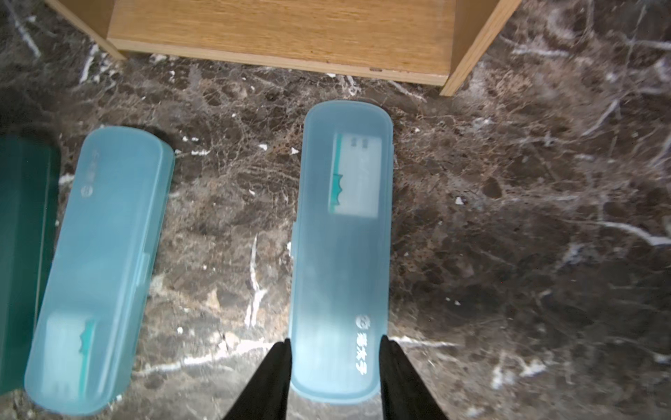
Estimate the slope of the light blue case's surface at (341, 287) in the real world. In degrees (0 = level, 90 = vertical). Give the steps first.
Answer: Normal (right, down, forward): [0.00, -0.08, -1.00]
Up: [-0.05, -0.12, -0.99]
Result: 4°.
